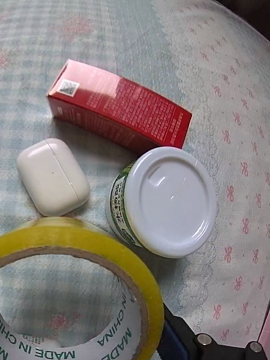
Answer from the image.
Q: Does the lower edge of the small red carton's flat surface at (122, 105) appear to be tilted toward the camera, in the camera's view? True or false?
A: True
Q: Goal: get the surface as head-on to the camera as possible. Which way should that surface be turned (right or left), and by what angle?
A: Turn it 12° left
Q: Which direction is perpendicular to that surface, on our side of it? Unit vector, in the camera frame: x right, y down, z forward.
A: x=0.24, y=-0.11, z=-0.96
